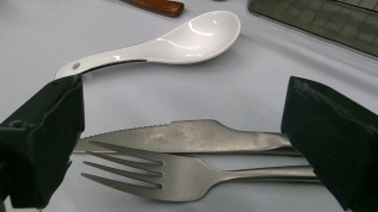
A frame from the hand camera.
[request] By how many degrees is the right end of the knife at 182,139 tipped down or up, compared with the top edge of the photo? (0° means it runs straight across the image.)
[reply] 2 degrees down
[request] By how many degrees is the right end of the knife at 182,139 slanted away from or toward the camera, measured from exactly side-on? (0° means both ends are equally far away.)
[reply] 6 degrees toward the camera
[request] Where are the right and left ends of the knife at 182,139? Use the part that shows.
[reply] 297,142 and 75,135
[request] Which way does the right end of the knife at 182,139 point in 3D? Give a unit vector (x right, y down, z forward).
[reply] (1.00, 0.00, -0.06)
